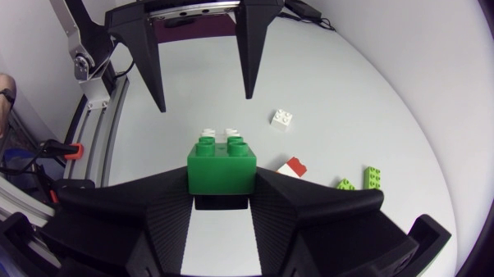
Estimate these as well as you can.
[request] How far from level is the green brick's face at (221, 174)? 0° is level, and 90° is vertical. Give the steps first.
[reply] Normal (right, down, forward): [0.15, 0.20, -0.97]
Up: [0.13, -0.56, -0.82]
Result: 45°
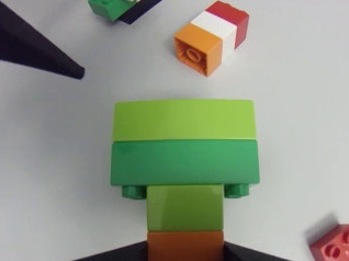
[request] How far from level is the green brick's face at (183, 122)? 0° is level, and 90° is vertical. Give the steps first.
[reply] Normal (right, down, forward): [-0.06, -0.32, -0.95]
Up: [-0.12, -0.36, -0.92]
Result: 5°
